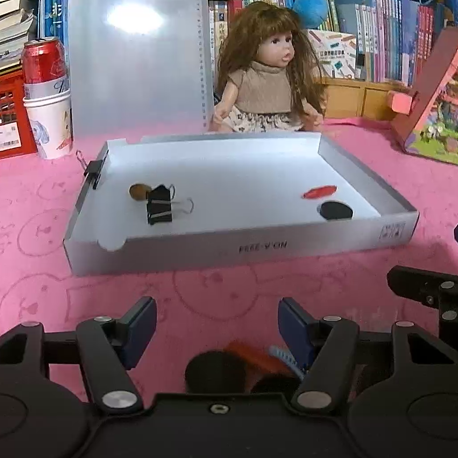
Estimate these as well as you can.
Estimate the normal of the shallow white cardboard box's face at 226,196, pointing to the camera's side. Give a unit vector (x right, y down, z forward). [0.04, -0.81, -0.58]
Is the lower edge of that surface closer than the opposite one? yes
